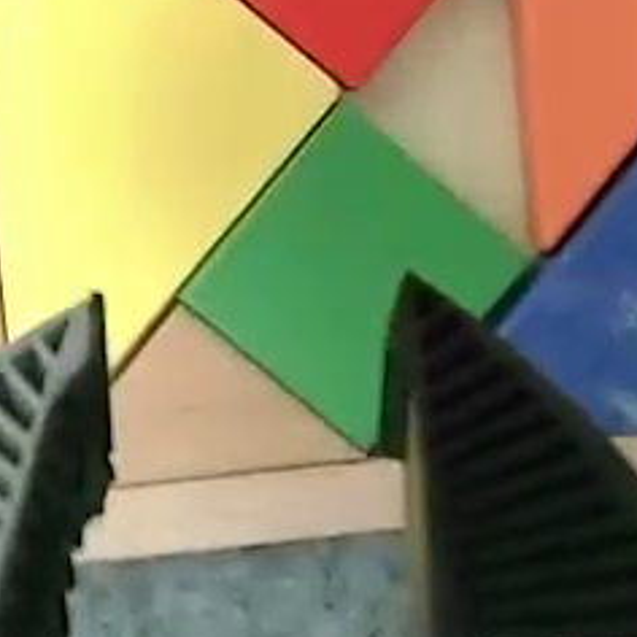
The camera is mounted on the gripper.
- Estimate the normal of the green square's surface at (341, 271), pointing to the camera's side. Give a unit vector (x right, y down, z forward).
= (0.16, 0.19, -0.97)
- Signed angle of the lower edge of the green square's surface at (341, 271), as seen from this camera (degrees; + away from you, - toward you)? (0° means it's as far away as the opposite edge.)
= 9
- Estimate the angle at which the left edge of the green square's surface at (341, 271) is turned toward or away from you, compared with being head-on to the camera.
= 10° toward me
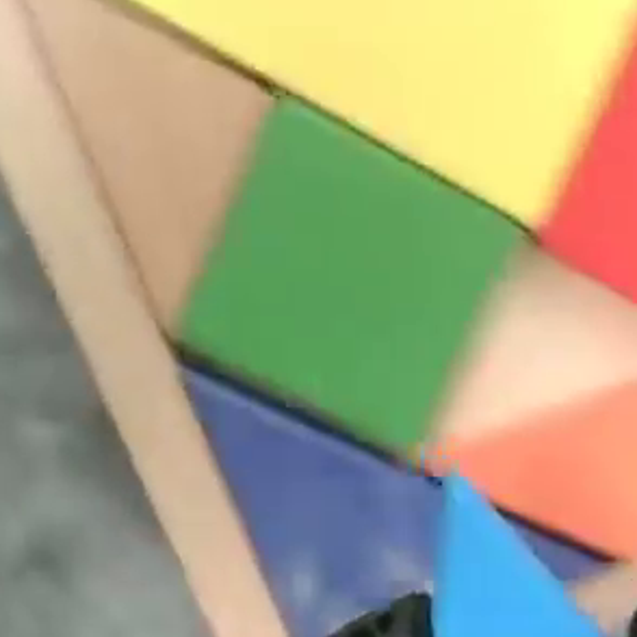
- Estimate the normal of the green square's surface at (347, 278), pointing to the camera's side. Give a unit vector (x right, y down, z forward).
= (-0.05, 0.12, -0.99)
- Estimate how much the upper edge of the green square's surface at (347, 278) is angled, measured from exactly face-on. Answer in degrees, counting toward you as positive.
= 4
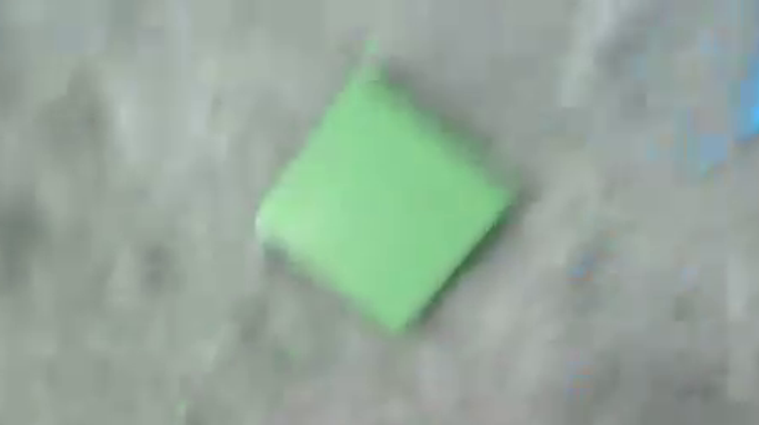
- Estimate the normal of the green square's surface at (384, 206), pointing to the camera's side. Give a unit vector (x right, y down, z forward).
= (-0.17, 0.02, -0.99)
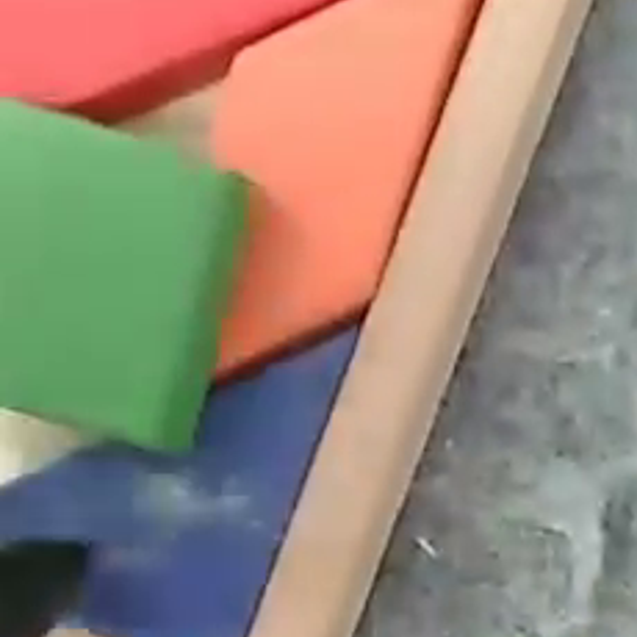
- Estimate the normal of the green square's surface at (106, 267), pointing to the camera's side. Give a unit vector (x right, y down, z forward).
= (-0.23, -0.10, -0.97)
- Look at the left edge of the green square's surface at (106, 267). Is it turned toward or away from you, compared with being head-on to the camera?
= away from me
